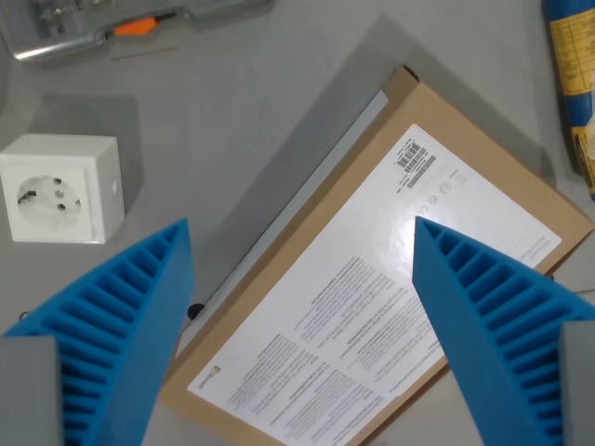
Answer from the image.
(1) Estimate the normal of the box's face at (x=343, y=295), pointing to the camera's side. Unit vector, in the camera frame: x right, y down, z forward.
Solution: x=0.00, y=0.41, z=-0.91
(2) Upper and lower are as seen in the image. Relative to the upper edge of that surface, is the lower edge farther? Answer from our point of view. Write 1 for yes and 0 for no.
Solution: 1
